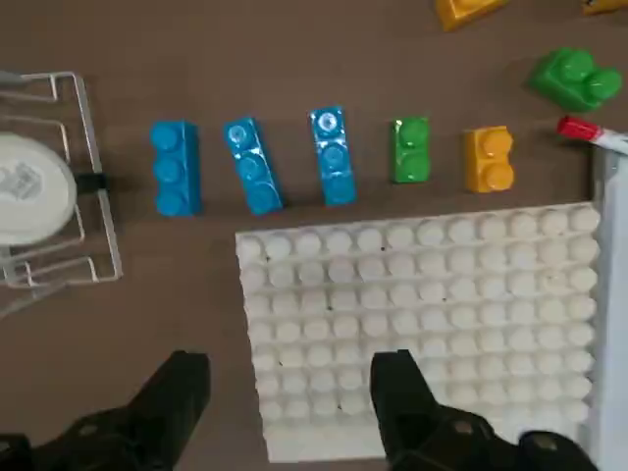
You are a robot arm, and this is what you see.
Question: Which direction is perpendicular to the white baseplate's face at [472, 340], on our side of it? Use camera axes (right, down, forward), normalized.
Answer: [-0.04, 0.19, -0.98]

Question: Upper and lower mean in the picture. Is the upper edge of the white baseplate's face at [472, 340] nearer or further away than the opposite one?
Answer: Nearer.

